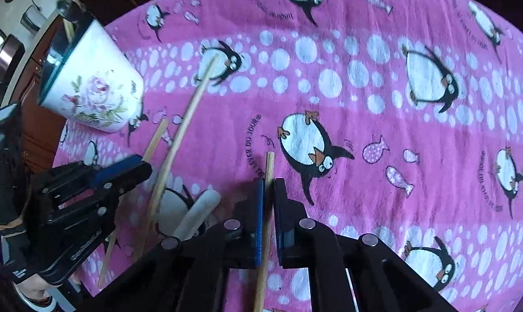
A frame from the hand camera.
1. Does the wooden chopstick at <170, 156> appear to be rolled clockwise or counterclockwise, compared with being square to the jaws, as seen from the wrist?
Clockwise.
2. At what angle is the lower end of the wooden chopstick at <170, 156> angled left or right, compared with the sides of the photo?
21° left.
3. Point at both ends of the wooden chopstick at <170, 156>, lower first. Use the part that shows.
<138, 262> and <219, 56>
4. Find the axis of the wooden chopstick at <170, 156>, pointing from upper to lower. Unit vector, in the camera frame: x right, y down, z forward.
(-0.34, 0.93, -0.14)
